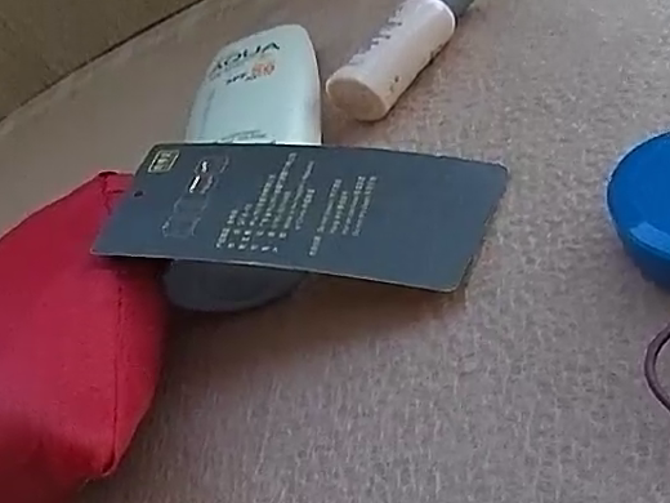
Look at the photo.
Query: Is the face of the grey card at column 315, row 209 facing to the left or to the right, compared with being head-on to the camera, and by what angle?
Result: 9° left.
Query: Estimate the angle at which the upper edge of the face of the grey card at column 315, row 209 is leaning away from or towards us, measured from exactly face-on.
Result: 43° away.
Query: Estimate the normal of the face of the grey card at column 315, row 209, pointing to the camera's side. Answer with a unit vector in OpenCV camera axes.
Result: [-0.09, -0.64, -0.77]
